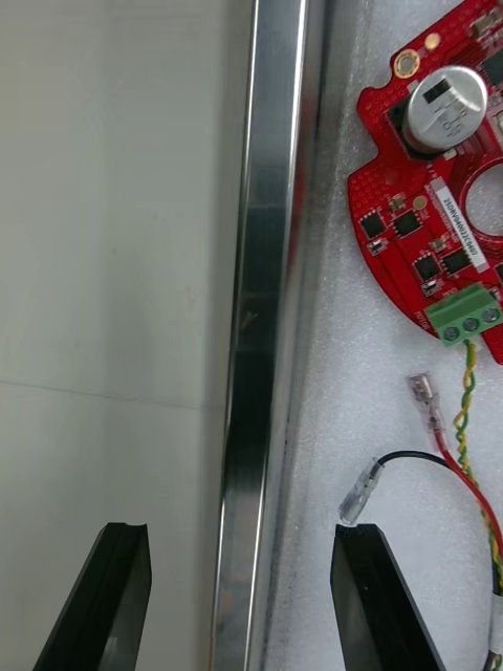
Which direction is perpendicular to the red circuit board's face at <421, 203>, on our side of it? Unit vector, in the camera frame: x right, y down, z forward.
(-0.19, 0.29, -0.94)
